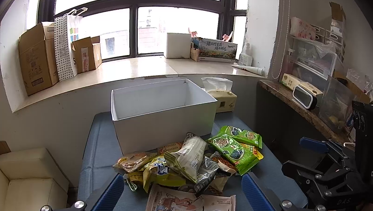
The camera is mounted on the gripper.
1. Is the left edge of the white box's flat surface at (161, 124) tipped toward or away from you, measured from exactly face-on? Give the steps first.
Normal (right, down, forward): x=0.44, y=0.45, z=-0.78
Result: toward
